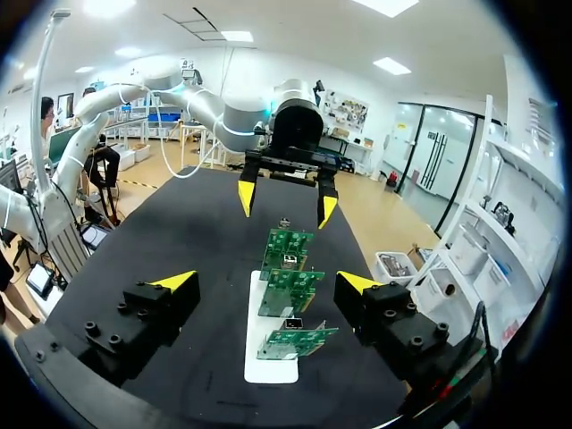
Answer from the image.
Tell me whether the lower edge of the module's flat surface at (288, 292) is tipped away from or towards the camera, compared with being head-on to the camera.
away from the camera

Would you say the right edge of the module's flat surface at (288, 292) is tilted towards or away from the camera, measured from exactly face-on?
away from the camera

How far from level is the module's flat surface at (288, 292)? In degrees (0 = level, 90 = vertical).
89 deg

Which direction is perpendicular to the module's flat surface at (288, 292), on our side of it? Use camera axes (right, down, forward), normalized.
x=0.09, y=0.52, z=-0.85

